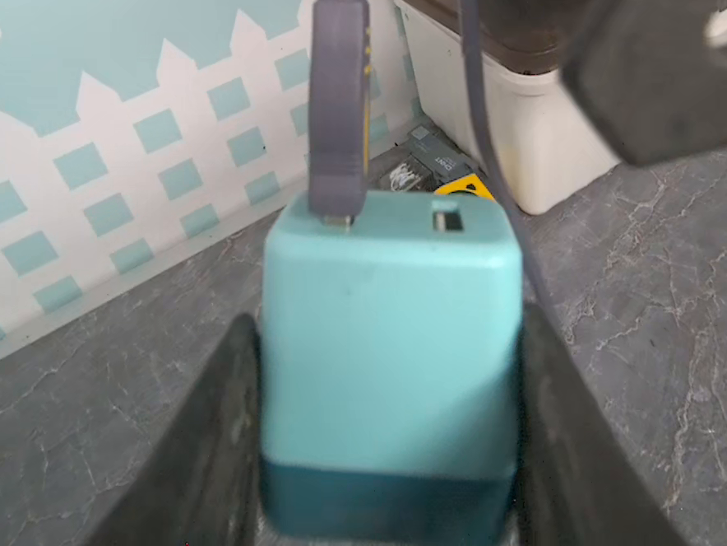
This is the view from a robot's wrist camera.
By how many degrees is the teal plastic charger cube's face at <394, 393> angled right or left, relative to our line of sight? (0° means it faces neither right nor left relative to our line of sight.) Left by 2 deg.
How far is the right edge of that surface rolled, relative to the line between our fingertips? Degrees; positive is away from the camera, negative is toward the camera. -3
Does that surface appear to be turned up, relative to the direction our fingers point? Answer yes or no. Yes.
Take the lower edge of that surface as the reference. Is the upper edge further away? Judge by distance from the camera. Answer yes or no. No.
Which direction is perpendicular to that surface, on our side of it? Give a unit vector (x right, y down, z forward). (-0.08, 0.36, -0.93)
